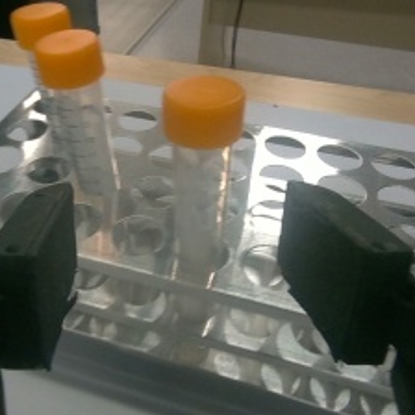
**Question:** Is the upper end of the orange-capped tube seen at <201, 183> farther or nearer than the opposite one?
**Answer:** Nearer

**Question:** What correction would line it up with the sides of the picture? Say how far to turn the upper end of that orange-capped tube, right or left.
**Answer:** Turn it 1° left

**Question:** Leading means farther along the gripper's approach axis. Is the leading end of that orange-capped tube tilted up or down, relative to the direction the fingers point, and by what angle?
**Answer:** 63° down

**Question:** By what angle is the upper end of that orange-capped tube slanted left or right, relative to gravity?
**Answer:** 4° left

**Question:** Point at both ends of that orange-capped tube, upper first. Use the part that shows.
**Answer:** <203, 76> and <198, 285>

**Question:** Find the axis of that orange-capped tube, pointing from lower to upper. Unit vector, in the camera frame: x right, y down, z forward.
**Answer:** (0.03, -0.72, -0.70)

